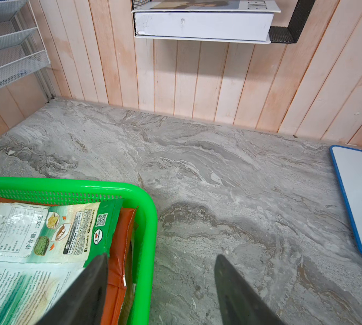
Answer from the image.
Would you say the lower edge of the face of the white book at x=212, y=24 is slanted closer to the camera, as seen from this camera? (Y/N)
N
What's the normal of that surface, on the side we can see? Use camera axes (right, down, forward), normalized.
(-0.23, 0.68, -0.69)
